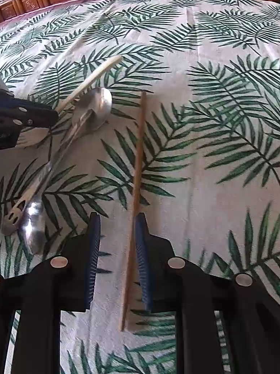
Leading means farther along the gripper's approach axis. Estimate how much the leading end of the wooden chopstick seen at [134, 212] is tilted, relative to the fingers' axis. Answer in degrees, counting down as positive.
-46
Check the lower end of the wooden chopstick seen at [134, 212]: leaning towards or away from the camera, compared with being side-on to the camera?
towards the camera
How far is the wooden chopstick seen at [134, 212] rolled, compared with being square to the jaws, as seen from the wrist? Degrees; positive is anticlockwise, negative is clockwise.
-9
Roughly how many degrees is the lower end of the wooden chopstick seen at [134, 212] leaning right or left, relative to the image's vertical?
5 degrees left
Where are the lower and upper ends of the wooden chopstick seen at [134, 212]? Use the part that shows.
[121, 331] and [143, 90]
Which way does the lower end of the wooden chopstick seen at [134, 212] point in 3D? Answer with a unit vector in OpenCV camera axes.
x=-0.07, y=0.91, z=-0.41
